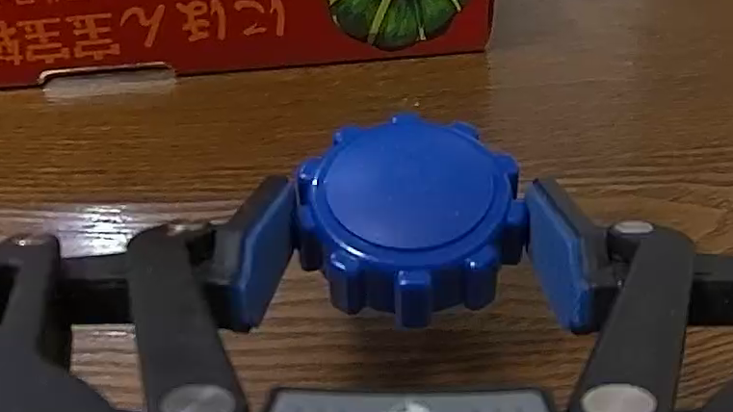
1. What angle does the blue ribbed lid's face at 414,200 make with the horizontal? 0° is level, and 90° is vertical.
12 degrees
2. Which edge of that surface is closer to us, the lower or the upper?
lower
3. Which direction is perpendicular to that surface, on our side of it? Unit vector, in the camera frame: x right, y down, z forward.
x=-0.03, y=-0.60, z=-0.80
